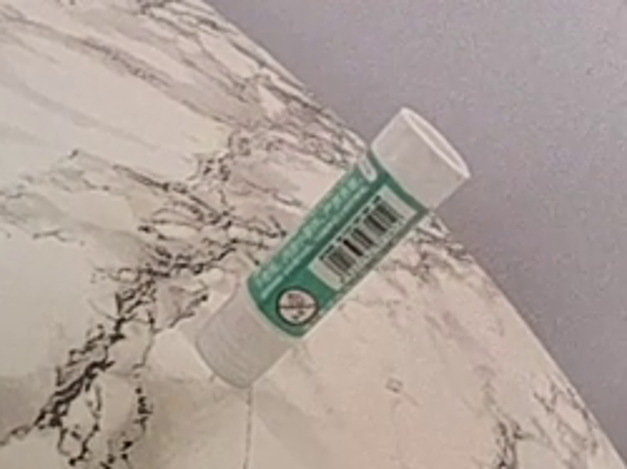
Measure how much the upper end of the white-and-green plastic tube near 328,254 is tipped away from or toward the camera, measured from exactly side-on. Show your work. Ends: upper 439,135; lower 215,371
Axis, lower to upper (right, down, forward): [0.65, -0.69, -0.33]
Result: toward the camera by 20°
